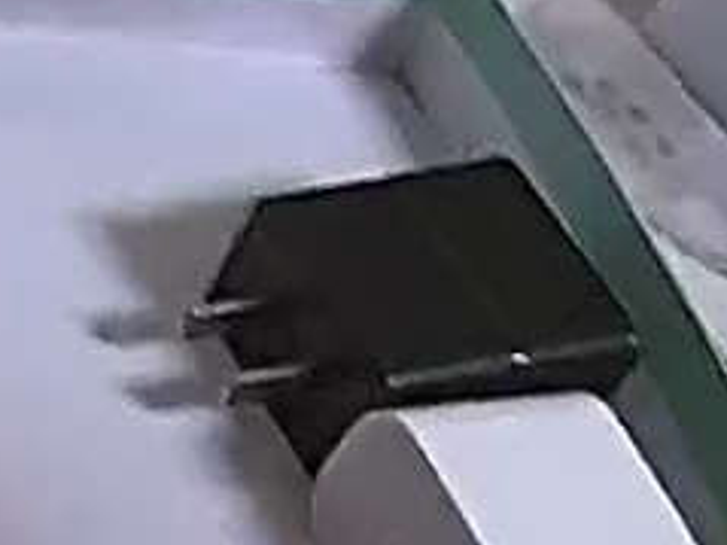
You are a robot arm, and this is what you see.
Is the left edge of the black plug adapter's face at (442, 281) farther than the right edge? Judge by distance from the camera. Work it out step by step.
Normal (right, down, forward): x=0.36, y=-0.65, z=-0.67
Result: No

